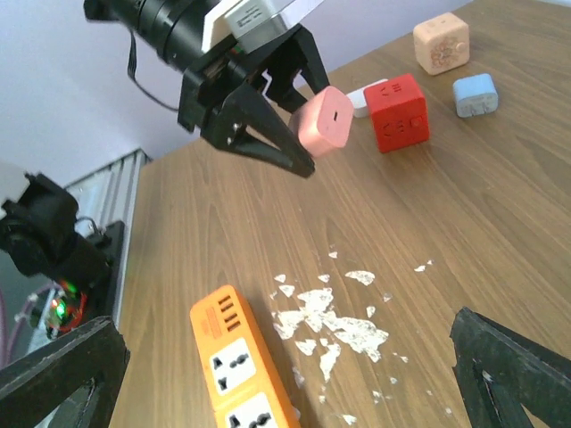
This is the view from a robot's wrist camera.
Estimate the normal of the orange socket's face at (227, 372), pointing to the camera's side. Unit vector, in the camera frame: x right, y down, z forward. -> x=-0.37, y=-0.65, z=-0.67
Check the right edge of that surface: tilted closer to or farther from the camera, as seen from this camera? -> closer
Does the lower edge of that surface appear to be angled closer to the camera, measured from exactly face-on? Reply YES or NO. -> YES
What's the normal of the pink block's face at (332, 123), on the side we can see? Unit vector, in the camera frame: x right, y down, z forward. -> x=0.63, y=-0.13, z=-0.77
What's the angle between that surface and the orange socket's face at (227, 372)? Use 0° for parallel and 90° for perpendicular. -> 69°
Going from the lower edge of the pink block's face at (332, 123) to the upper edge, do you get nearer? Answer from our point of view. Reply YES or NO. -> NO
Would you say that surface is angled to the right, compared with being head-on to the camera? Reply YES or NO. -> YES
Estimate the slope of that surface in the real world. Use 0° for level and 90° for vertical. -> 68°
